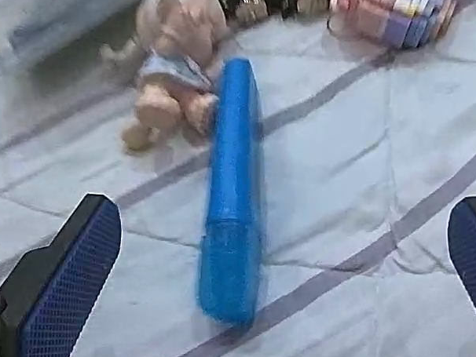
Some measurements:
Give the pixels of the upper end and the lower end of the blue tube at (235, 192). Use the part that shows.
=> (243, 59) and (230, 325)
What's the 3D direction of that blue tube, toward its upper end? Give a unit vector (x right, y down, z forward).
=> (0.05, -0.89, 0.46)
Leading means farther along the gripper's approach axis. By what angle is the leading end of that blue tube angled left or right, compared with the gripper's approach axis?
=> 0 degrees.
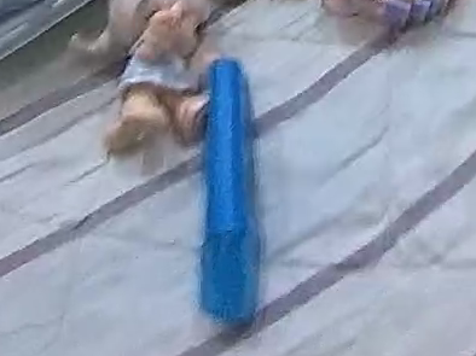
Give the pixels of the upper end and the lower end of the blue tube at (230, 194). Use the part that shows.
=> (229, 59) and (232, 326)
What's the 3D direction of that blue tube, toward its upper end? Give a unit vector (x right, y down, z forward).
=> (-0.01, -0.94, 0.33)
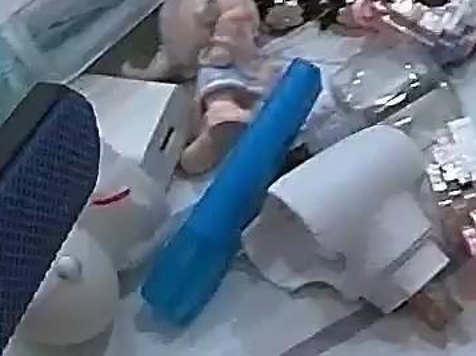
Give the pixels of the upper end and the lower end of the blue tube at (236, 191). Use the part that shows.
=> (312, 64) and (160, 318)
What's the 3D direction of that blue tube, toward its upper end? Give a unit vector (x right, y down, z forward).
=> (0.50, -0.83, 0.24)
